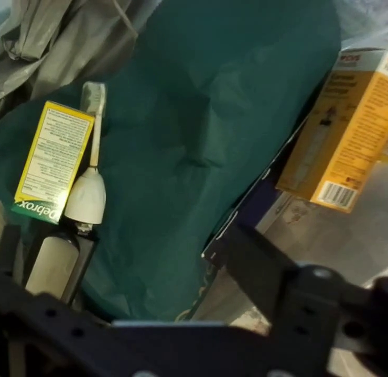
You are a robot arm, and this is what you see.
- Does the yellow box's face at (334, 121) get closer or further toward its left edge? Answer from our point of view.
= further
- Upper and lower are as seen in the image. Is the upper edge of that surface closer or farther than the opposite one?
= farther
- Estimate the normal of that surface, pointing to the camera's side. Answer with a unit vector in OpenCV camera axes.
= [-0.74, -0.21, -0.64]
